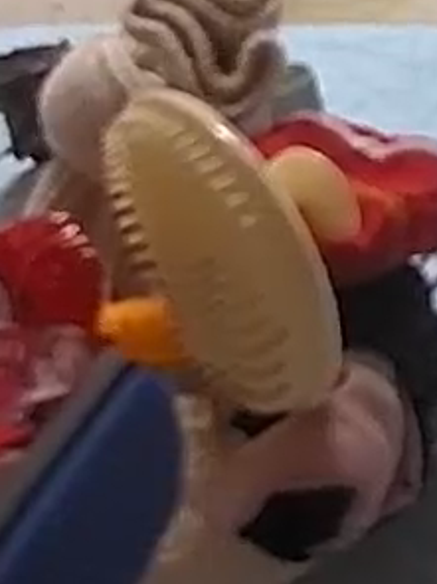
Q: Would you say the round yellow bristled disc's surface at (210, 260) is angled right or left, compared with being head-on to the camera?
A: left
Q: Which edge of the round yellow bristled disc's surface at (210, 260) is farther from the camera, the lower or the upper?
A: the lower edge
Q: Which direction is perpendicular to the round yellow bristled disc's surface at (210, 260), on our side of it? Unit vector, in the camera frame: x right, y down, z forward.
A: x=-0.81, y=0.43, z=-0.40
